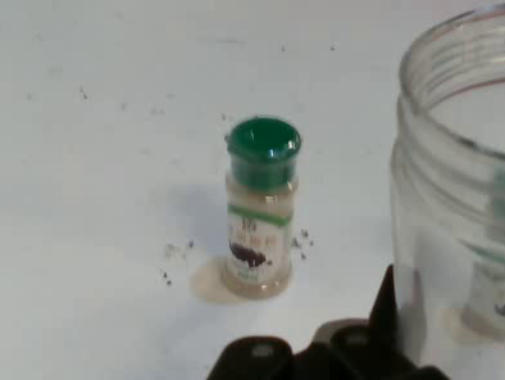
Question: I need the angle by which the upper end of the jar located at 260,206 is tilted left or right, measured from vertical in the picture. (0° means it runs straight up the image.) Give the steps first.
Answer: Ends: upper 261,117; lower 260,297
Result: 0°

